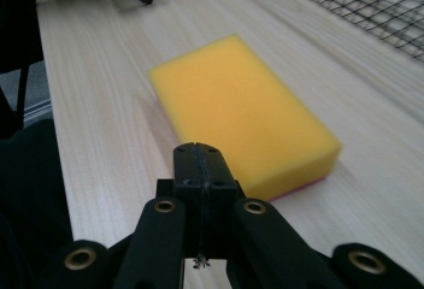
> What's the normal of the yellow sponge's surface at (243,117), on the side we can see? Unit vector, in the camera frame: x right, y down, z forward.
x=-0.07, y=-0.54, z=-0.84
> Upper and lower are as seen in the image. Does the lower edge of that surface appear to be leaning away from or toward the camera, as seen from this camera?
Toward.
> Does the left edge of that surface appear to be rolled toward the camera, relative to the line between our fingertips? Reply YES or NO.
NO
